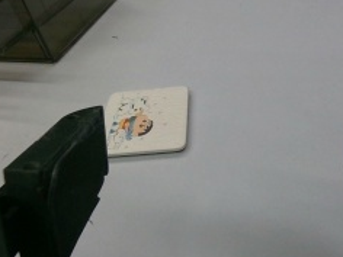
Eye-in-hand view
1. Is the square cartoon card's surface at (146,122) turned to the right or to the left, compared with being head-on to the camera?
Left
